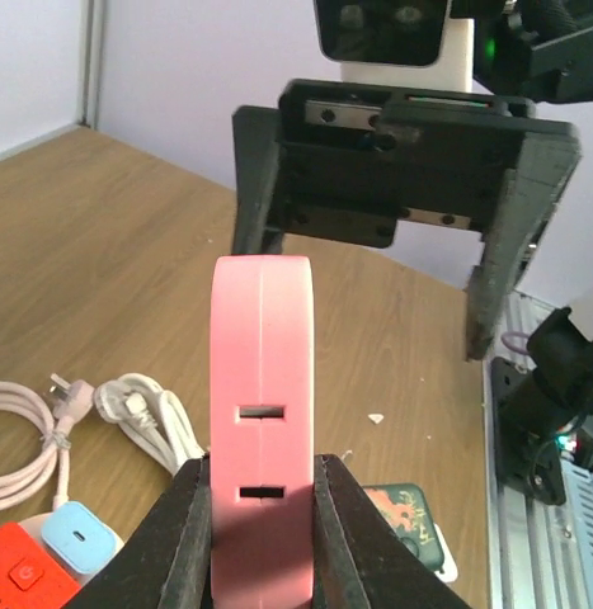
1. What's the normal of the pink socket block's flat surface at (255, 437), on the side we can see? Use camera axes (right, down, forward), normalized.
(0.05, -0.06, -1.00)
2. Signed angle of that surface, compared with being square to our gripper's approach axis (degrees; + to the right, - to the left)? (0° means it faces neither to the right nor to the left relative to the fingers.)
-1
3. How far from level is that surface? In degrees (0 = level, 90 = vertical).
49°.
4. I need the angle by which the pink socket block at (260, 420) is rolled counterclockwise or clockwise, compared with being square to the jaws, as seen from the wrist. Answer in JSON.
{"direction": "CCW", "degrees": 1}
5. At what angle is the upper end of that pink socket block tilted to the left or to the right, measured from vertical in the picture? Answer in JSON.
{"direction": "left", "degrees": 2}
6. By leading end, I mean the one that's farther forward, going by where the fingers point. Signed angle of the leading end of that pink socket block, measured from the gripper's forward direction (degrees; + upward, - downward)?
61
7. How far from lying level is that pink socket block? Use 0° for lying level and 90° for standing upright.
43°.
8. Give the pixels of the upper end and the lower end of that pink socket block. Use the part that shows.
(256, 256) and (265, 608)
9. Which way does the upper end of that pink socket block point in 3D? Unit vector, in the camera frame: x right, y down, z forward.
(-0.03, -1.00, 0.07)
